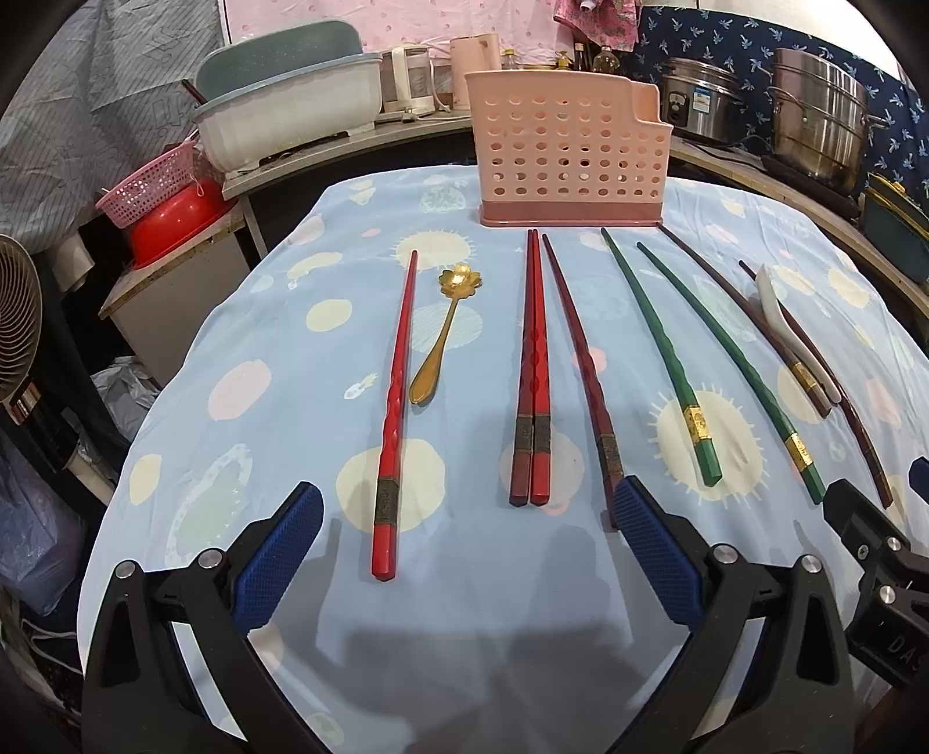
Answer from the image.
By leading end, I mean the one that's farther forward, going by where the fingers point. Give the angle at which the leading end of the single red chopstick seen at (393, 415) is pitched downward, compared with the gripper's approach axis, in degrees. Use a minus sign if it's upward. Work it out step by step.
Ends: upper (414, 250); lower (383, 581)
Axis, lower to upper (right, down, forward): (-0.06, -0.70, 0.71)
Fingers: (-0.01, -0.26, 0.96)
Result: -29
